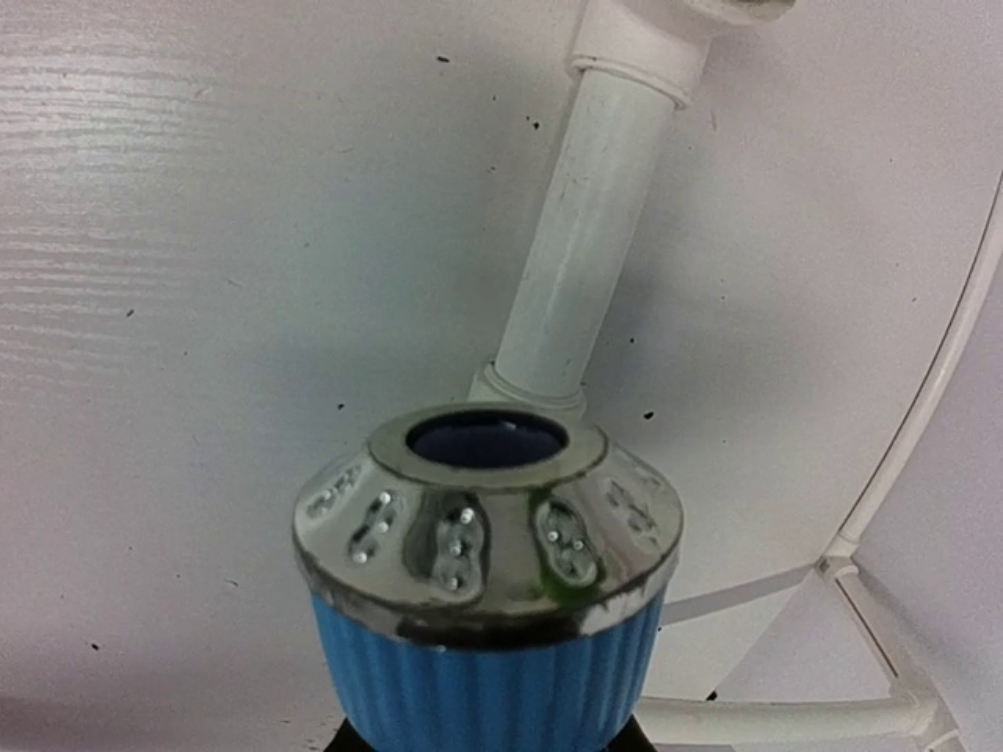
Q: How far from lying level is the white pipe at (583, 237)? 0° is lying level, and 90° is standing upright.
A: 0°
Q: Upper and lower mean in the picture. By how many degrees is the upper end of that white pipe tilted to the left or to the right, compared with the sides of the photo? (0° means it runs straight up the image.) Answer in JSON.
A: {"direction": "right", "degrees": 17}
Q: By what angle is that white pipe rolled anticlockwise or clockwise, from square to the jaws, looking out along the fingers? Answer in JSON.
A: {"direction": "clockwise", "degrees": 15}
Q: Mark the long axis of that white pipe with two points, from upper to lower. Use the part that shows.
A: (630, 79) and (533, 393)
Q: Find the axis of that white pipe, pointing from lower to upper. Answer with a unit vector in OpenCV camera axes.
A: x=0.26, y=-0.88, z=-0.39
